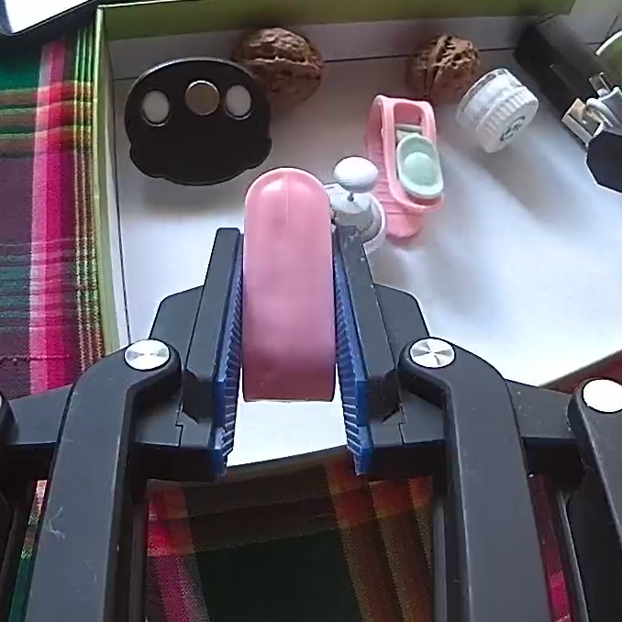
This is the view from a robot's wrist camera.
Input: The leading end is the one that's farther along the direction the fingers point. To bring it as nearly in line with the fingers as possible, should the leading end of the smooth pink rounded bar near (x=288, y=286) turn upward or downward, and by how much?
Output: turn it downward by 43 deg
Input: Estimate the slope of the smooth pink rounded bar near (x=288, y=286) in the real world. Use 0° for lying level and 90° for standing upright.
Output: 11 deg
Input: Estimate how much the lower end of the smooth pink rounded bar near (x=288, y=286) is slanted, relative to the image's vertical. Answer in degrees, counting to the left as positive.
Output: -2
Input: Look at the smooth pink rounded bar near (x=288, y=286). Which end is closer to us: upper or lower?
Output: the lower end
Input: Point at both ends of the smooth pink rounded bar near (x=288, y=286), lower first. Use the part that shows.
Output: (x=292, y=402) and (x=284, y=169)
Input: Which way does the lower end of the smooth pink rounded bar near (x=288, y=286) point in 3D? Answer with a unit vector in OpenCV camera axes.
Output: (0.05, 0.98, -0.17)
